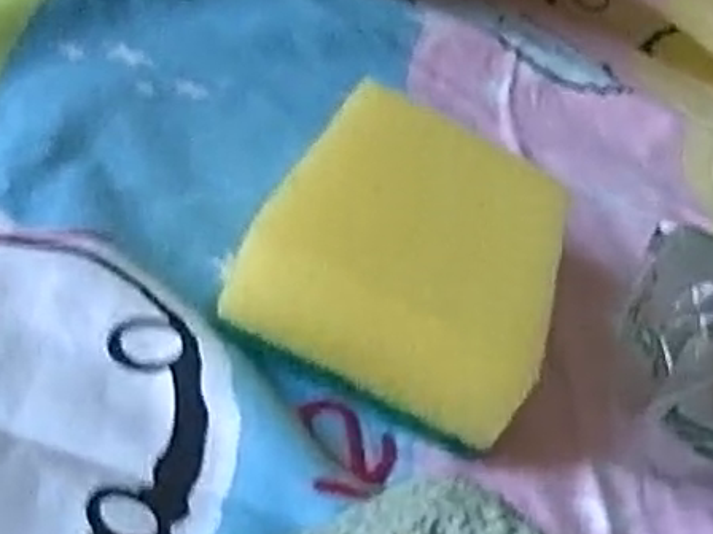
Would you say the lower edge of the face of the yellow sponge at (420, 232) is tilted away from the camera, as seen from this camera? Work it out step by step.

Normal (right, down, forward): x=0.39, y=-0.71, z=-0.58
Result: no

